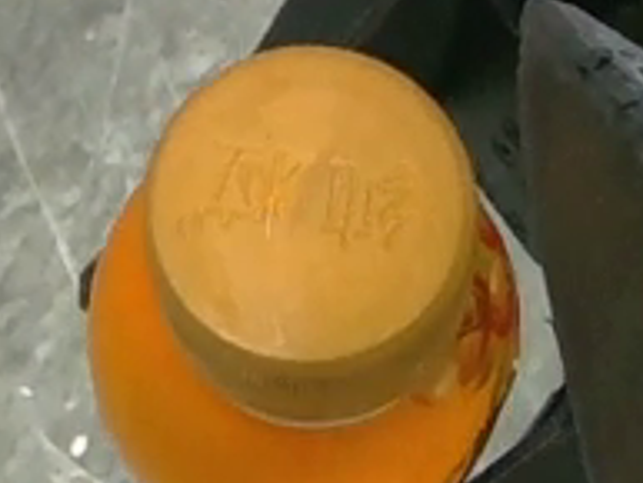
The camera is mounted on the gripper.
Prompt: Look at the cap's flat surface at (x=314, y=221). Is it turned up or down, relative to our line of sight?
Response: up

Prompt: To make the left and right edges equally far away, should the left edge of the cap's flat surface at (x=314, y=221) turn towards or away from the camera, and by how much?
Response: turn it towards the camera by 6°

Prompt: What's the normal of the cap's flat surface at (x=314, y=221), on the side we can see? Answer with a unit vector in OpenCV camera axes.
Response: x=-0.09, y=-0.22, z=-0.97

